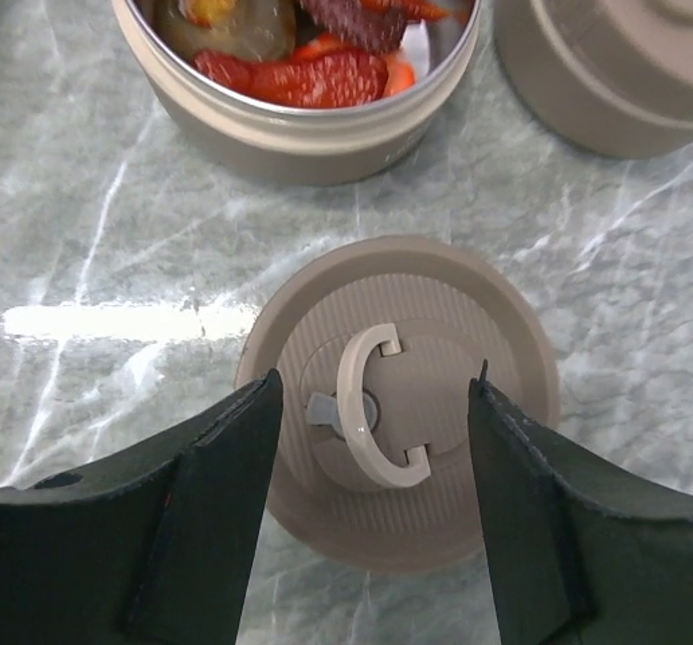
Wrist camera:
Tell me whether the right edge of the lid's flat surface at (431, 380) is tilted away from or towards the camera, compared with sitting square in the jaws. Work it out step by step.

Normal (right, down, forward): x=0.11, y=-0.13, z=-0.99
Line between the fingertips: x=1.00, y=0.01, z=-0.10
Result: away from the camera

